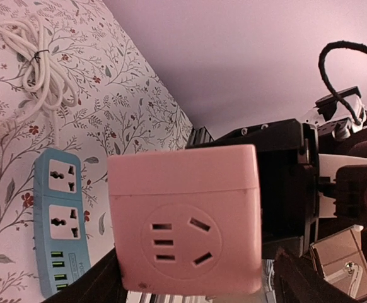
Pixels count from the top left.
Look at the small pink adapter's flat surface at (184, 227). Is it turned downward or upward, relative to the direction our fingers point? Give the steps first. Normal (right, down, forward): (-0.15, -0.05, -0.99)
Fingers: (0.07, -0.43, 0.90)
Result: up
